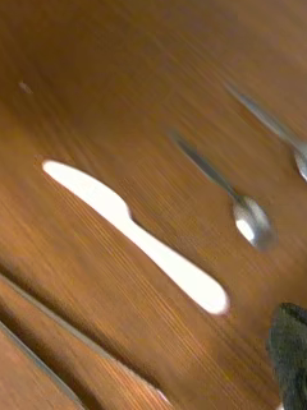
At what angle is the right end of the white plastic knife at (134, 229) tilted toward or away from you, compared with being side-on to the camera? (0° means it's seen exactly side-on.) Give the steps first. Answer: Ends: right (225, 311); left (49, 154)
Axis, left to right (right, down, forward): [0.75, 0.65, -0.13]
Result: toward by 8°
